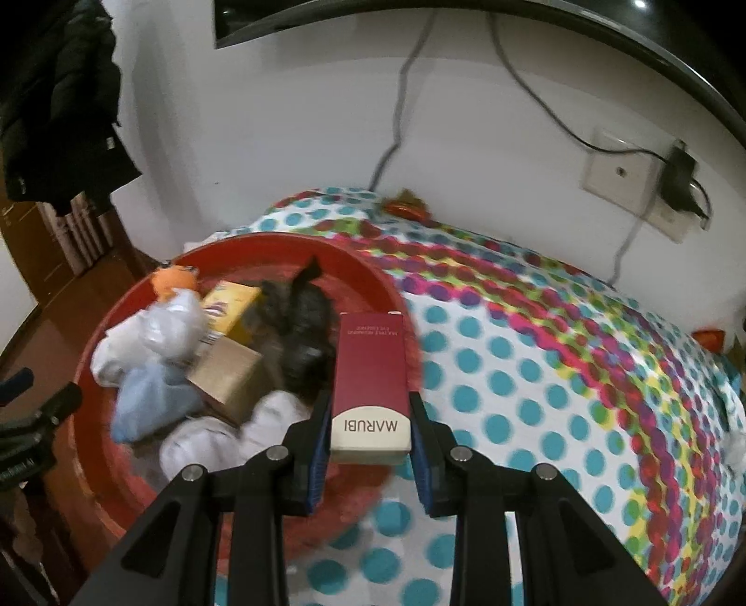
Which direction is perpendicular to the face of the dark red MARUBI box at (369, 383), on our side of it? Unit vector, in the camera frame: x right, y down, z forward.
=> (0.05, -0.69, -0.72)
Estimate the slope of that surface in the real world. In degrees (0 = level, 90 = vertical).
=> 3 degrees
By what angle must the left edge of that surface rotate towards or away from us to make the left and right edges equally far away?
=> turn it away from us by 2 degrees
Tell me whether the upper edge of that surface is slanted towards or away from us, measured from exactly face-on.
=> away from us
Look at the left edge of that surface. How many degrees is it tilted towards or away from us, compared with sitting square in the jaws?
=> towards us by 2 degrees
